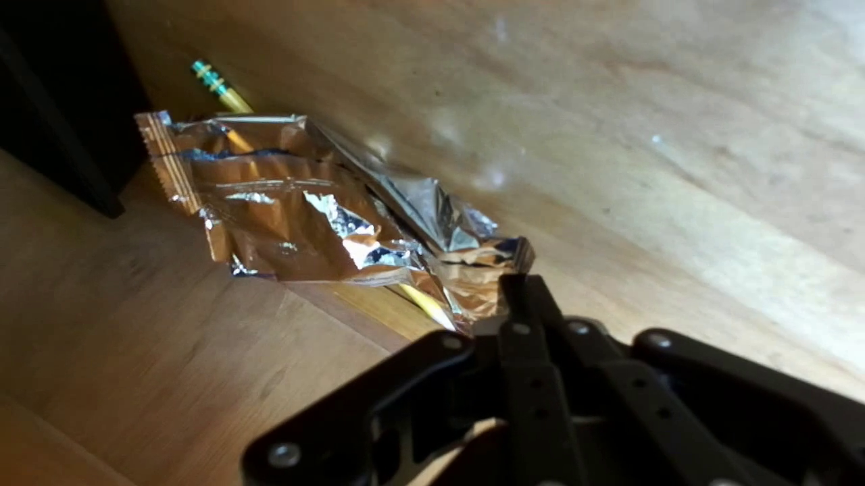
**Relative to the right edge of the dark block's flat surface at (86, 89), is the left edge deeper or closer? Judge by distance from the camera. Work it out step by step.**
Normal (right, down, forward): (0.95, 0.31, 0.05)
Result: closer

